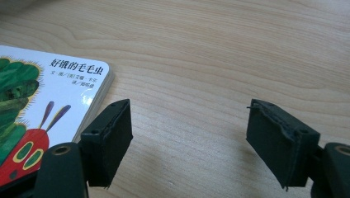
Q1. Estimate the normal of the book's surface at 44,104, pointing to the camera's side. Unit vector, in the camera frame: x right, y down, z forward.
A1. (-0.09, -0.47, -0.88)

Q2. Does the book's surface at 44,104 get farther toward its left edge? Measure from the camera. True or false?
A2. True.

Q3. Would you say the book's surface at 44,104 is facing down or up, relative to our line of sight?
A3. Up.

